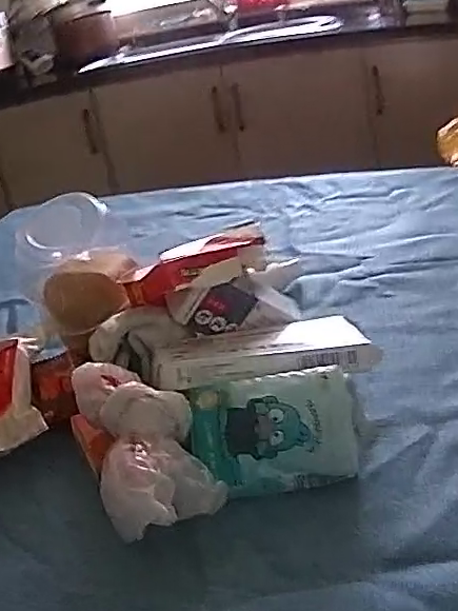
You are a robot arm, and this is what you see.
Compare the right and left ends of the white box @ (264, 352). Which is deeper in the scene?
Right
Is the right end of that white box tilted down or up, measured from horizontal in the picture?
Up
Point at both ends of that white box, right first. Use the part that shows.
(377, 334) and (150, 369)
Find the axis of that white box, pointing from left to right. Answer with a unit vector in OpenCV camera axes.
[0.97, -0.13, 0.21]
